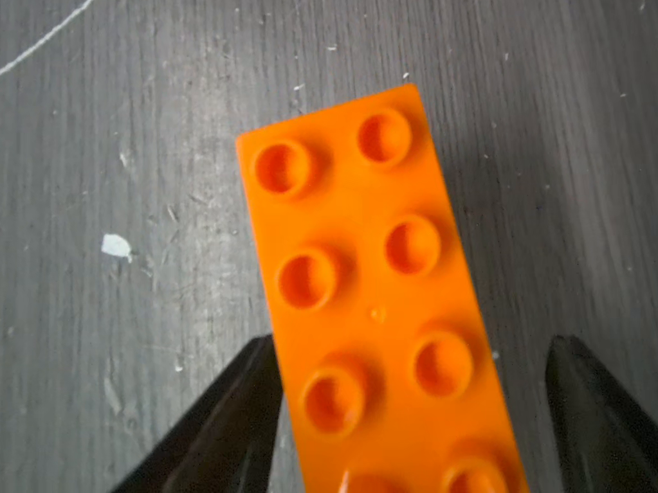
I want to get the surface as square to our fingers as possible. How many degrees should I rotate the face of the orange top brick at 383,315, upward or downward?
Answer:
turn it down by 38 degrees
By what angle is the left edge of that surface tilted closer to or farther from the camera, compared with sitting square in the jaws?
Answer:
0 degrees
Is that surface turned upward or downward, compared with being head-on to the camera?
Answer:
down
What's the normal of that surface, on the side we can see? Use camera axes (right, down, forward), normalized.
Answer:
(-0.22, 0.09, -0.97)
